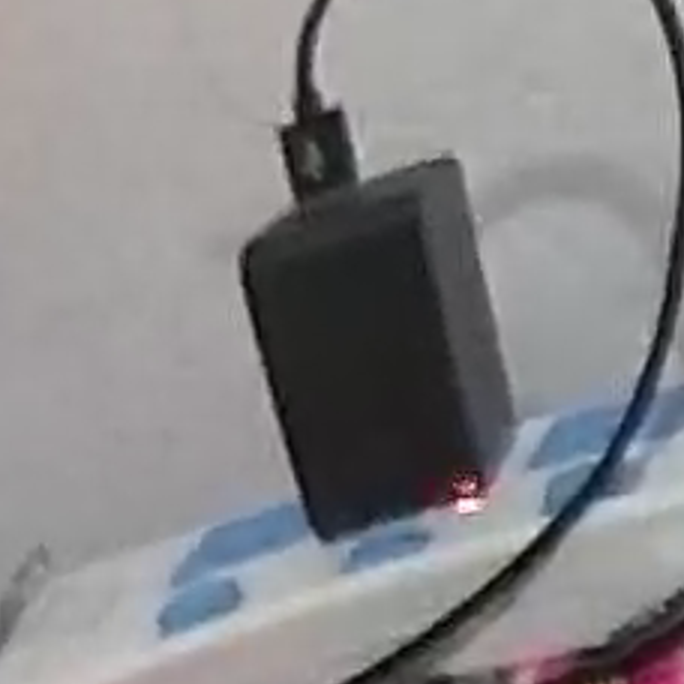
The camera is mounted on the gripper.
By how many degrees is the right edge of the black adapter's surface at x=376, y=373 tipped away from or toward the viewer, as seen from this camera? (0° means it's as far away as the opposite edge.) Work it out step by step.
Normal (right, down, forward): x=-0.14, y=0.29, z=-0.95
Result: toward by 8 degrees

